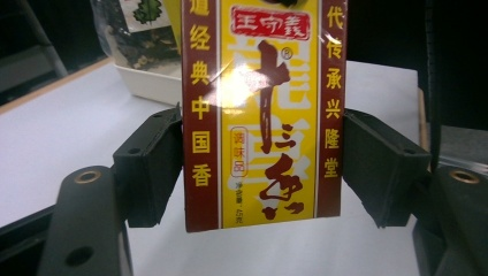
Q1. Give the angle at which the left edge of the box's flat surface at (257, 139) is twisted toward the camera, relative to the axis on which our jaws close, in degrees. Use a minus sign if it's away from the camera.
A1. 11

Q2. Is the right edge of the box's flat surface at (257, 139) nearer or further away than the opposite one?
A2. further away

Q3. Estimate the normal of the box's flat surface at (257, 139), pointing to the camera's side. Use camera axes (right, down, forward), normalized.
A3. (0.19, -0.03, -0.98)

